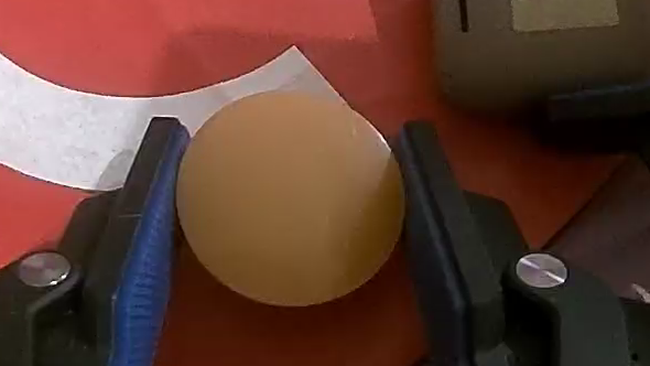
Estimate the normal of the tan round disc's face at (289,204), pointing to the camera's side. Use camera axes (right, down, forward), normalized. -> (0.08, -0.17, -0.98)
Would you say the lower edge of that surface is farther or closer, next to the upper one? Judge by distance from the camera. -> Closer.
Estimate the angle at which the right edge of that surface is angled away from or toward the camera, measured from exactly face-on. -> Away from the camera by 2 deg.
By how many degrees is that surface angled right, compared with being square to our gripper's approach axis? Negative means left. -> 1
